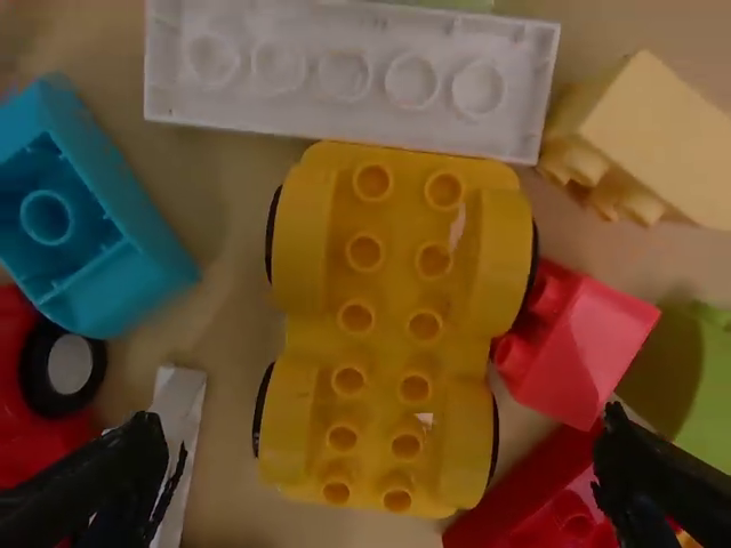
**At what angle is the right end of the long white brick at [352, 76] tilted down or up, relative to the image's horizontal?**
5° down

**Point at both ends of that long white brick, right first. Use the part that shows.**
[551, 95] and [138, 57]

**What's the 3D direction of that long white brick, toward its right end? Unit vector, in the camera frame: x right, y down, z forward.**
(1.00, 0.08, 0.00)

